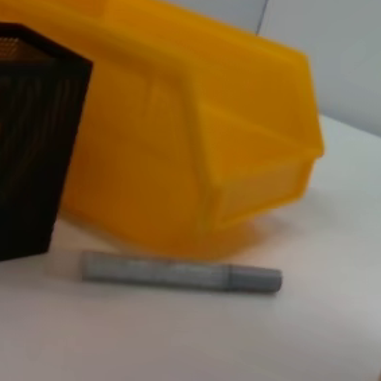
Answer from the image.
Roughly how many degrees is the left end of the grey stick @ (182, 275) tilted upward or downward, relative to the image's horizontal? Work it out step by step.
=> Ends: left (79, 266); right (282, 283)
Result: 5° upward
